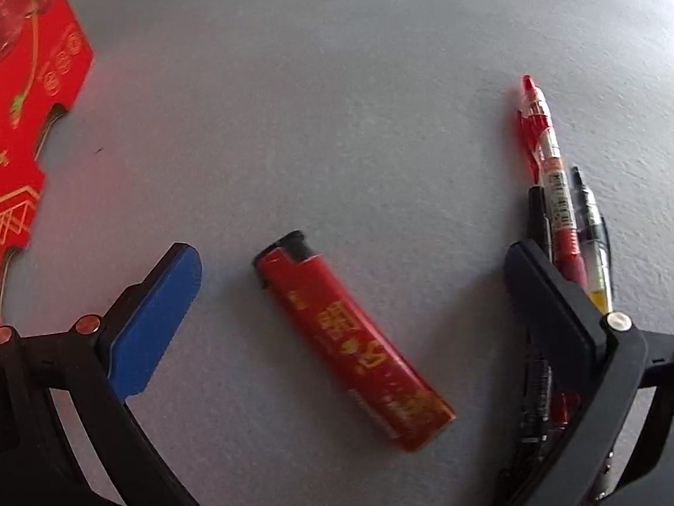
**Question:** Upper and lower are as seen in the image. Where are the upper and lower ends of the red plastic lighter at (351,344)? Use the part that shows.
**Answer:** (275,242) and (434,437)

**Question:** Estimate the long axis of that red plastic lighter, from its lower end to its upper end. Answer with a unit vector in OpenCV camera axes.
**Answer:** [-0.59, -0.76, 0.27]

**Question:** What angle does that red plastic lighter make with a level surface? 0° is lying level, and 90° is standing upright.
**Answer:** 0 deg

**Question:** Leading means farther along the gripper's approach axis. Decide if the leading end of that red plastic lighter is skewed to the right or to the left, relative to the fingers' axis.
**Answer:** Left

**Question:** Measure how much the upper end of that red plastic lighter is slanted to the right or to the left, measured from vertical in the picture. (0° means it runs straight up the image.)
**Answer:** Left by 39 deg

